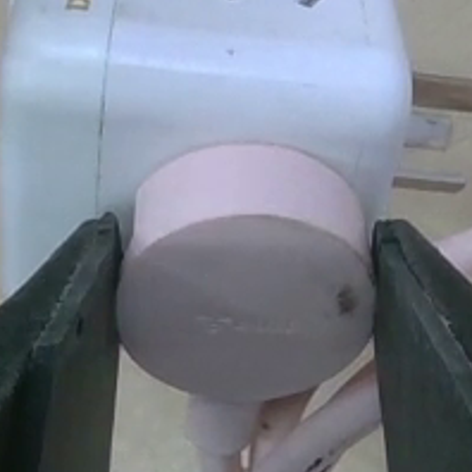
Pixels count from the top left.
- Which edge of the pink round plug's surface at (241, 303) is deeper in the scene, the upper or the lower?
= lower
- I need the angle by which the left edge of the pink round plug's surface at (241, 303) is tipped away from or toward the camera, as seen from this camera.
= 0 deg
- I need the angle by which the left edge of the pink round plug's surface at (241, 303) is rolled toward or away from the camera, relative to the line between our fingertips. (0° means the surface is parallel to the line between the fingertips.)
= toward by 1 deg
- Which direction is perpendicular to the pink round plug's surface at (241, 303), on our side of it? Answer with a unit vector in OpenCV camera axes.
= x=0.00, y=0.62, z=-0.79
